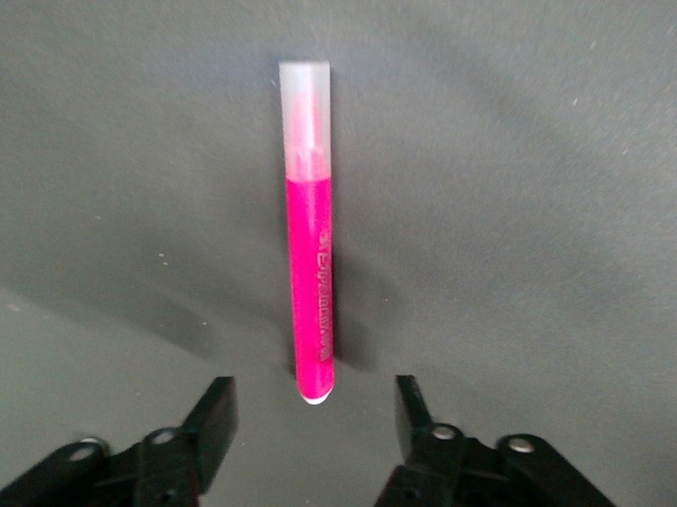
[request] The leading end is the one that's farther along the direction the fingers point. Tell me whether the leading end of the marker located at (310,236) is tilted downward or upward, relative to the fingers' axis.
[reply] downward
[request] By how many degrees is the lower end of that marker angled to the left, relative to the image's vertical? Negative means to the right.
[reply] -2
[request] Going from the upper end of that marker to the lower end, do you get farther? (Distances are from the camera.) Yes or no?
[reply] yes
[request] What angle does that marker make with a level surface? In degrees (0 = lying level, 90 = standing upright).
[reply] 2 degrees
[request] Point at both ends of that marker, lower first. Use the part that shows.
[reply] (315,404) and (305,62)
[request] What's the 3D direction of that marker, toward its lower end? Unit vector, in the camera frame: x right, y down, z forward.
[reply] (0.00, 0.92, 0.39)
